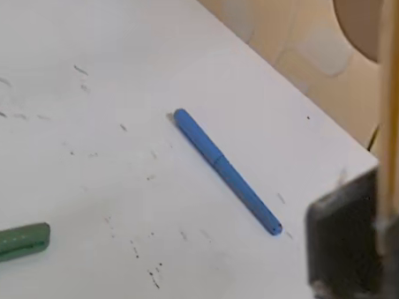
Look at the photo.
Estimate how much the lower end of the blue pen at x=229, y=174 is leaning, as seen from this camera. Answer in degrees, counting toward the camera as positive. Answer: 26
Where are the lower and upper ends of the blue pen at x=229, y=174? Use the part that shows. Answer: x=279, y=233 and x=175, y=111
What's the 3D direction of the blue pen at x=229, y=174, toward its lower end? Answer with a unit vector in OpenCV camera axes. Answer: x=0.60, y=0.64, z=-0.49
